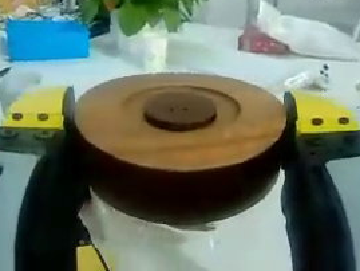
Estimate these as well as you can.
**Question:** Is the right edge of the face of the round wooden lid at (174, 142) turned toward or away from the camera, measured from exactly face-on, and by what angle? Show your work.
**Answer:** Normal (right, down, forward): [0.01, -0.76, -0.65]
Result: Away from the camera by 1°

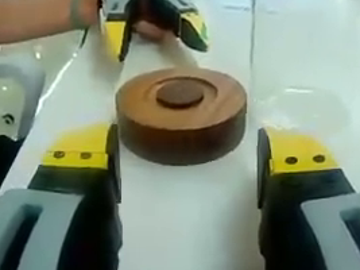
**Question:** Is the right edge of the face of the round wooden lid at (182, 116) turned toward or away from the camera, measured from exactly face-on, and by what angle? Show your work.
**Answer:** Normal (right, down, forward): [-0.03, -0.77, -0.64]
Result: Toward the camera by 3°

